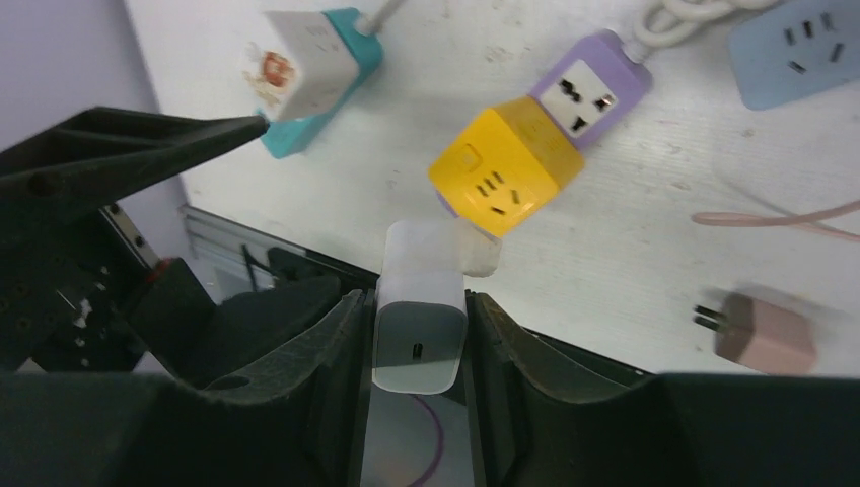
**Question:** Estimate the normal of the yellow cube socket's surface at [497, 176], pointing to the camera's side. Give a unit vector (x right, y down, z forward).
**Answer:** [-0.51, 0.39, -0.77]

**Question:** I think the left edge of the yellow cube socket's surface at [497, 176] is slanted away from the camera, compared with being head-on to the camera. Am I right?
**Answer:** Yes

